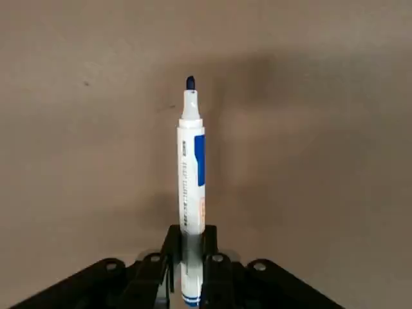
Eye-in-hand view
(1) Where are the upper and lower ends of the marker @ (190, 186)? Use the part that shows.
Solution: (189, 76) and (192, 306)
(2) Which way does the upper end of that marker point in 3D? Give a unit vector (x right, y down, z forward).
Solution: x=0.00, y=-0.99, z=-0.16
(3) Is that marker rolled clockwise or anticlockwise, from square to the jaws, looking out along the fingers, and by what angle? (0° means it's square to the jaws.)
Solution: 0°
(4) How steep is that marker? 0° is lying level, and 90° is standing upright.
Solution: 6°
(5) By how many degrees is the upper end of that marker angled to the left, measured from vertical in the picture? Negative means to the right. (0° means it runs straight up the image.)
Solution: 1
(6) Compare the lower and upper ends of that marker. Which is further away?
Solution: lower
